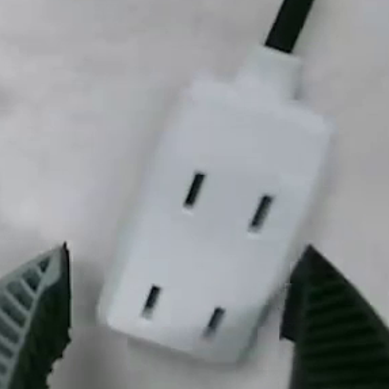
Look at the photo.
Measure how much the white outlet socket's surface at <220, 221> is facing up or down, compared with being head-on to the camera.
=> down by 21 degrees
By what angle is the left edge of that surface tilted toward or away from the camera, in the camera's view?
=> toward the camera by 3 degrees
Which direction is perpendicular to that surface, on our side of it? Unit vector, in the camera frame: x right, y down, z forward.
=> [0.00, 0.32, -0.95]
